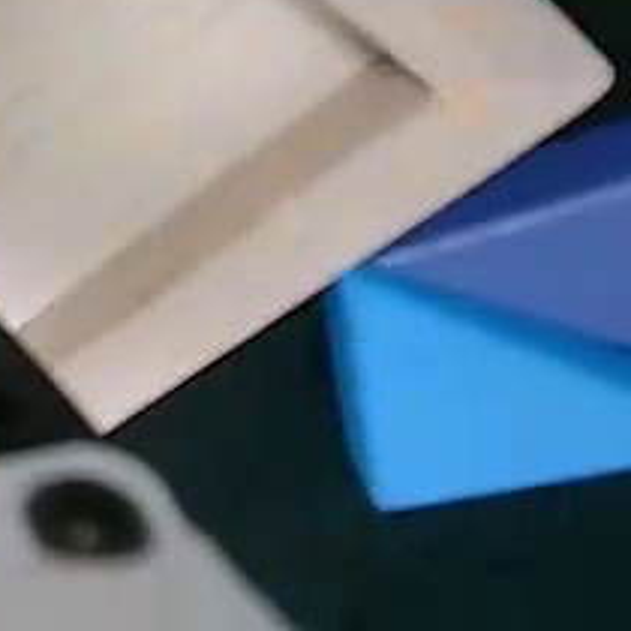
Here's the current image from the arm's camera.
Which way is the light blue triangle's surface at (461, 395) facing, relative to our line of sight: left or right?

Right

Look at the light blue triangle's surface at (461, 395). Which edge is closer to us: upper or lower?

Upper

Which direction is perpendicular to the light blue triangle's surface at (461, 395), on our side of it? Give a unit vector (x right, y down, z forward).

(0.32, 0.64, -0.70)

